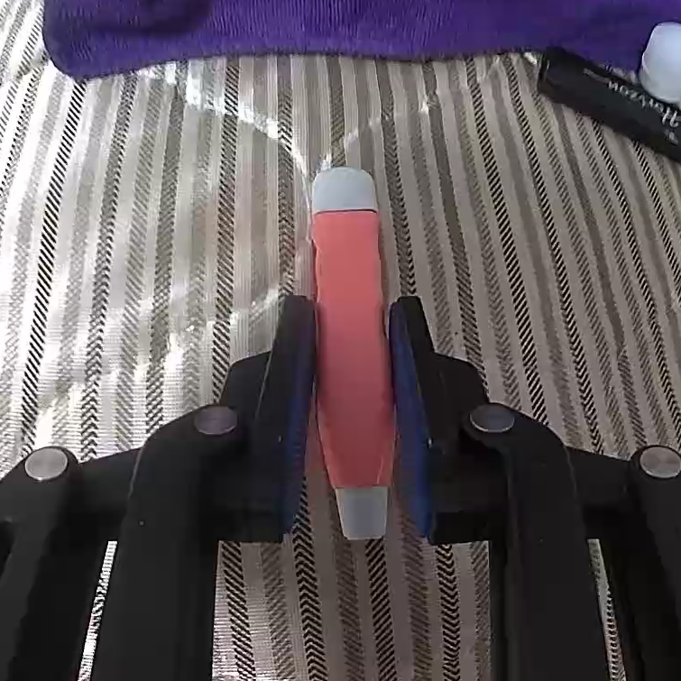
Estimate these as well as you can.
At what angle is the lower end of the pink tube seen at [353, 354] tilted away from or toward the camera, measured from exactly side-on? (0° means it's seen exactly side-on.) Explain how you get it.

Ends: lower [367, 540]; upper [340, 166]
Axis, upper to lower (right, down, forward): x=0.06, y=0.98, z=-0.17
Result: 9 deg toward.

